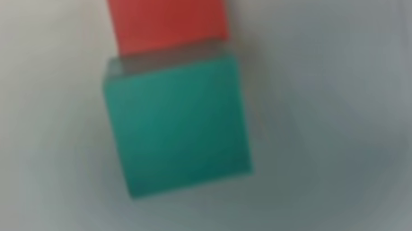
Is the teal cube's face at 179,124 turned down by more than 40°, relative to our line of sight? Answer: no
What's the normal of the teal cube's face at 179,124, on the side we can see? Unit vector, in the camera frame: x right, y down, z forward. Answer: [0.12, 0.29, -0.95]
